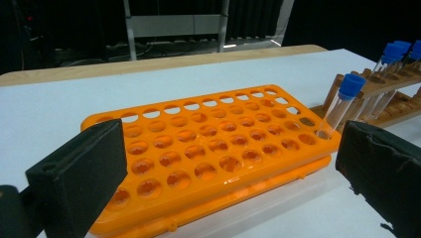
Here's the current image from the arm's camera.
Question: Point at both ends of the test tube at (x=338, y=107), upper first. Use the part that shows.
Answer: (x=357, y=74) and (x=321, y=137)

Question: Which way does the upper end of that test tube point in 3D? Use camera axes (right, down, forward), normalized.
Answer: x=0.02, y=-0.72, z=-0.69

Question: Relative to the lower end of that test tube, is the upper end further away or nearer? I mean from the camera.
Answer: Nearer

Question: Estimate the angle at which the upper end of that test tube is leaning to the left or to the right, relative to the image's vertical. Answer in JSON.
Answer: {"direction": "right", "degrees": 30}

